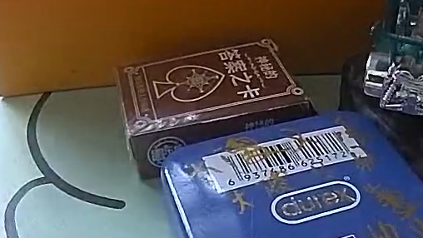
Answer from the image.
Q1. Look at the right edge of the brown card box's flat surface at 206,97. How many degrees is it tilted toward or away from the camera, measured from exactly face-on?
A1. toward by 7°

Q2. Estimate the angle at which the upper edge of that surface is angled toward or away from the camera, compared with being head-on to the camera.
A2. away by 51°

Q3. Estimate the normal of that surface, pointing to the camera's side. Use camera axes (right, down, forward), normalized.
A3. (-0.07, -0.75, -0.66)

